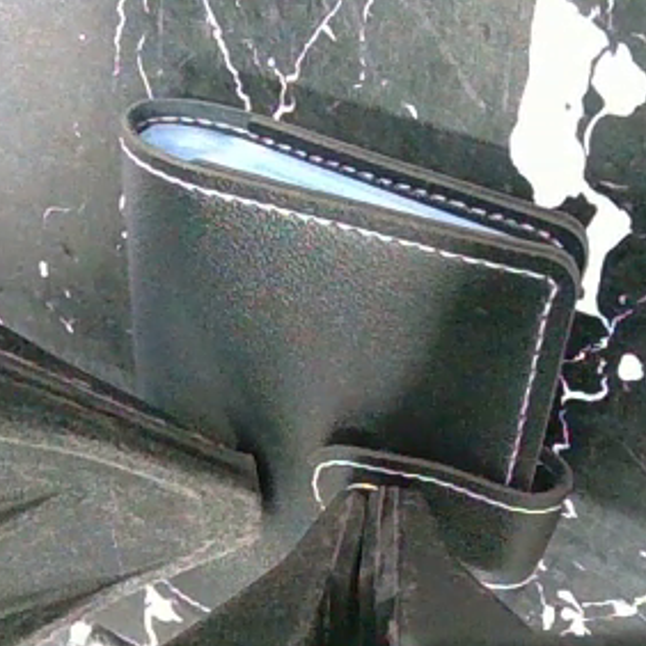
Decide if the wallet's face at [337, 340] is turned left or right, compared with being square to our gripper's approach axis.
Left.

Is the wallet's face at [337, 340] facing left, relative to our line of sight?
Yes.

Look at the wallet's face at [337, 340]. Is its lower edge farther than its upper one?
Yes.

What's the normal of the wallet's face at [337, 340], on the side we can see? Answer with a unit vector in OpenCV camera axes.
[-0.43, 0.54, -0.72]

